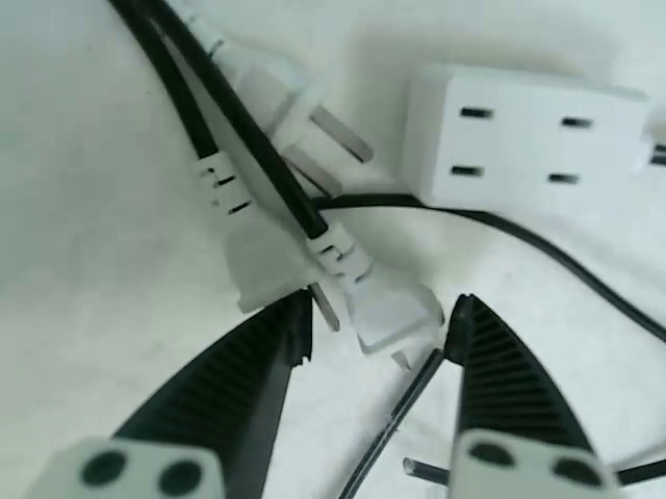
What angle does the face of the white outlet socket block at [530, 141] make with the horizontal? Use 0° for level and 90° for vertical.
2 deg
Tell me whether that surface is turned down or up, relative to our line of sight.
down
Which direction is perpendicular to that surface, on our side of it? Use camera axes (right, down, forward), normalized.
(0.07, 0.37, -0.93)
